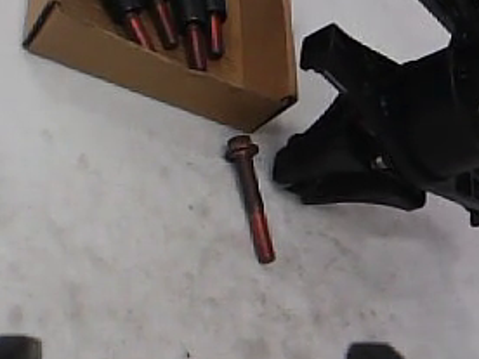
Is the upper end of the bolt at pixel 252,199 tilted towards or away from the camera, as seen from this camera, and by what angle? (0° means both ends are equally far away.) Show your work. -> Ends: upper 236,136; lower 267,263
Axis, lower to upper (right, down, forward): [-0.22, -0.91, 0.35]
Result: 19 degrees away
